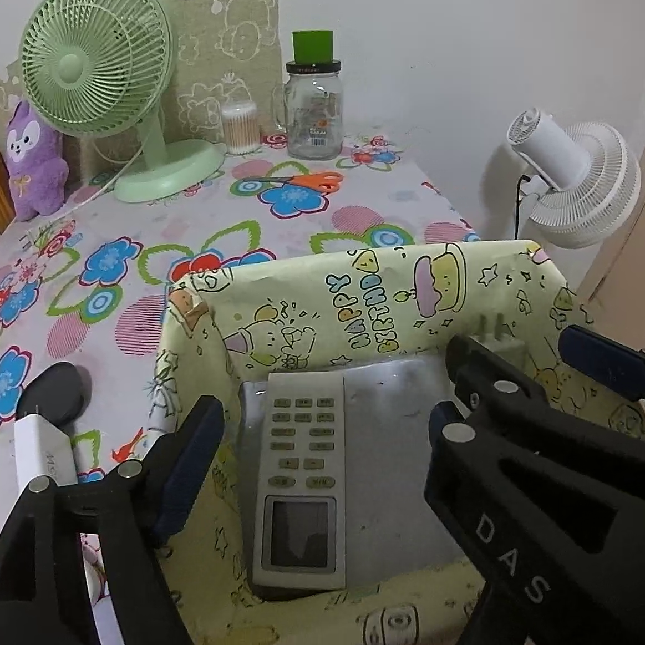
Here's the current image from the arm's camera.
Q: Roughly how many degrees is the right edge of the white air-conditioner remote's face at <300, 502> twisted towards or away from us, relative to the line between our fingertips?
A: Towards by 3°
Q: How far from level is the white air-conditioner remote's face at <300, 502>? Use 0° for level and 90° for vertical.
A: 2°
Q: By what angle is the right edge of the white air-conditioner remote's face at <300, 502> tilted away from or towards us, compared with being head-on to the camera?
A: Towards by 6°
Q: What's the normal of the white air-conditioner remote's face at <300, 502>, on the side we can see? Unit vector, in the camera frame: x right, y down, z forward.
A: x=-0.04, y=-0.61, z=-0.79
